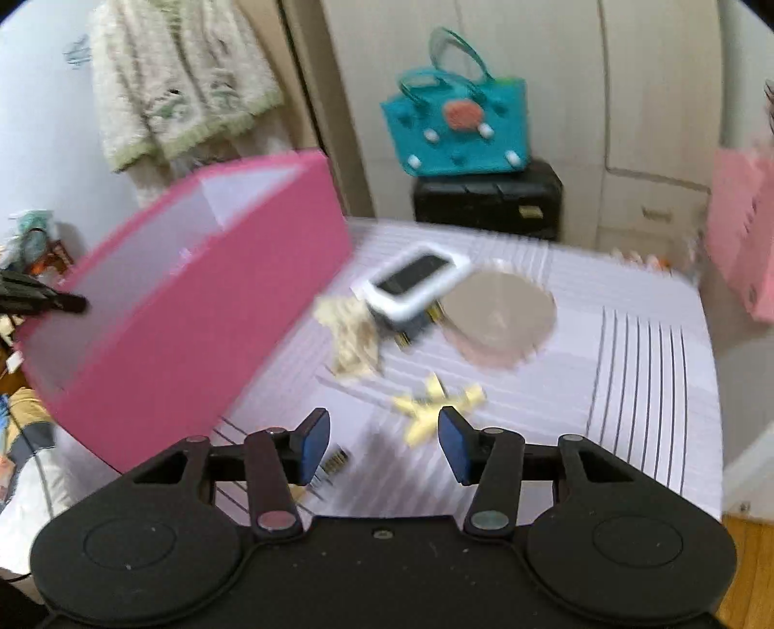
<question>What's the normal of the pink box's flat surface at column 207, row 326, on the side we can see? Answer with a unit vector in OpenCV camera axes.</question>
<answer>[0.89, 0.18, -0.42]</answer>
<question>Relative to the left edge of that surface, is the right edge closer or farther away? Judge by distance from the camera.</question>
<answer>Farther away.</answer>
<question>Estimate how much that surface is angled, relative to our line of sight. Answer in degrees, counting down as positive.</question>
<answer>14</answer>
